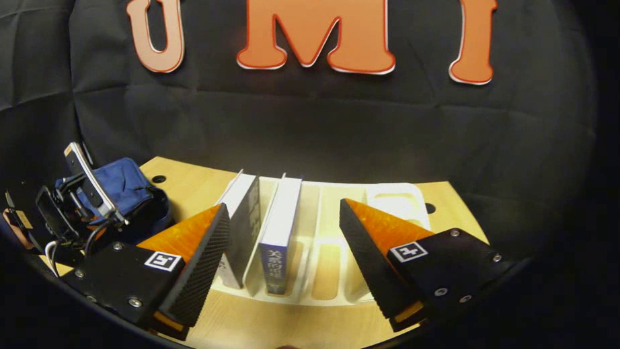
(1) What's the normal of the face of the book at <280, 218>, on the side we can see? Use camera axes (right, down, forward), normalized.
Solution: (0.08, -0.83, -0.56)
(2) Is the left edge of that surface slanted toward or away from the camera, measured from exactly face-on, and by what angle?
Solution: 2° toward
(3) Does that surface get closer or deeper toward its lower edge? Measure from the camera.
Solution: Closer
